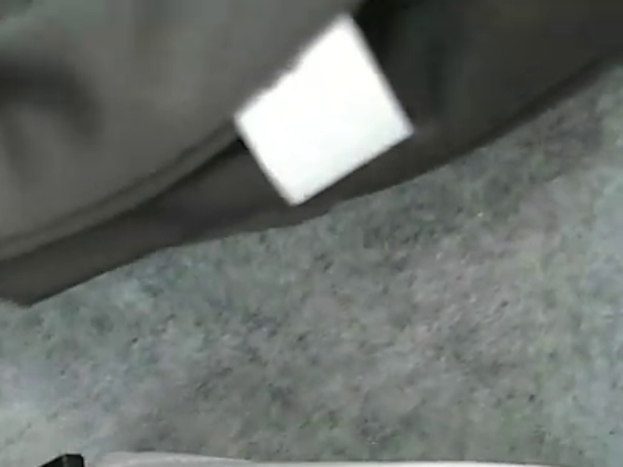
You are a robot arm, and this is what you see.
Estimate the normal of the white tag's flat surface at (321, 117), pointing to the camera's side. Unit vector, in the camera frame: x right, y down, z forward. x=-0.03, y=0.26, z=-0.96
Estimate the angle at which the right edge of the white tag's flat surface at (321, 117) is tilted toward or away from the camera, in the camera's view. toward the camera by 1°
